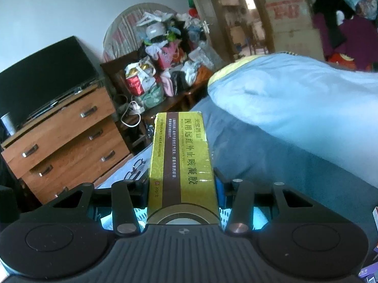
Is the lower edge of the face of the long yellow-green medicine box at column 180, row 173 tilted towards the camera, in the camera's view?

yes

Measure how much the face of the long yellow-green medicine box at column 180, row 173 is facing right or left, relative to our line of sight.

left by 3 deg

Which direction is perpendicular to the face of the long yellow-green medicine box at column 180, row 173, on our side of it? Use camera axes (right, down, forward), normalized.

(-0.01, -0.76, -0.65)

